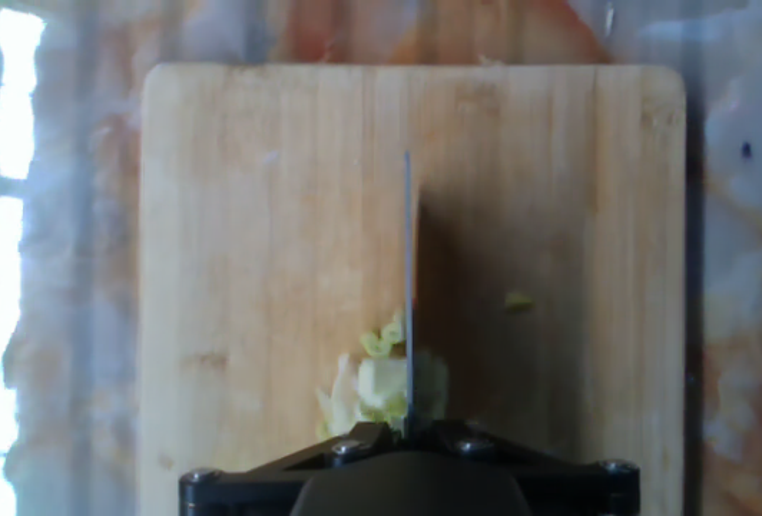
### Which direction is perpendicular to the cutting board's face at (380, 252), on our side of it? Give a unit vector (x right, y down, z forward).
[-0.09, 0.01, -1.00]

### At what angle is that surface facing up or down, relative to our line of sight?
0°

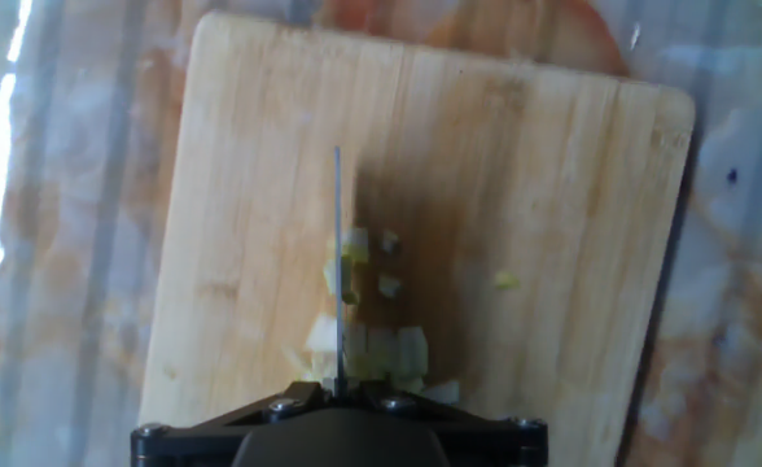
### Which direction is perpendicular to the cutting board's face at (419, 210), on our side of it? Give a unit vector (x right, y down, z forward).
[0.04, 0.12, -0.99]

